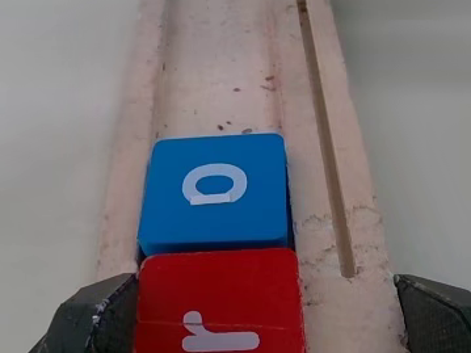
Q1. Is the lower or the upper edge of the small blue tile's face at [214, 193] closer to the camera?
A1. Lower.

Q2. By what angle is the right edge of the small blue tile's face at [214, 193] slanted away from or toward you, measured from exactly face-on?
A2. Toward by 6°.

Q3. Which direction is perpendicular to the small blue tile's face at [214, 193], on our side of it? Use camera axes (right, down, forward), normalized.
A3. x=-0.04, y=-0.70, z=-0.71

